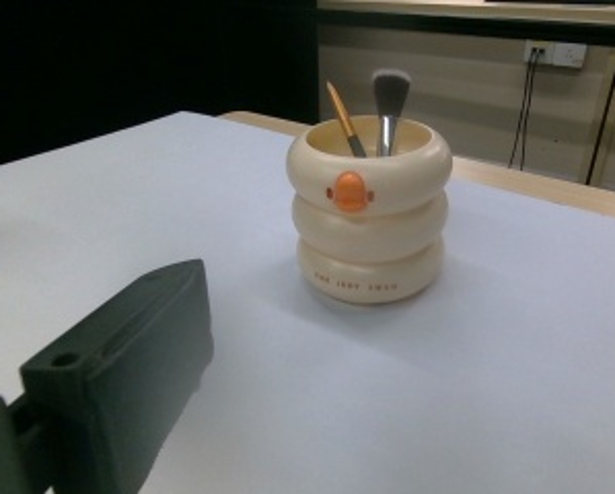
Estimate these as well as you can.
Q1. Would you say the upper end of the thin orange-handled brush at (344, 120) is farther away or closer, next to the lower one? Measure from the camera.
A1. Farther away

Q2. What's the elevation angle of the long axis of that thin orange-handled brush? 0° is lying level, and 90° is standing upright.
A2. 49°

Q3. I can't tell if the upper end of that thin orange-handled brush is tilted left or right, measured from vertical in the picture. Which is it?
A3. Left

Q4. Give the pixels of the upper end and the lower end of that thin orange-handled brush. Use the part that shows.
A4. (327, 81) and (361, 157)

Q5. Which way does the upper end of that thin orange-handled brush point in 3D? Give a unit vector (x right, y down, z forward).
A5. x=-0.39, y=-0.92, z=0.09

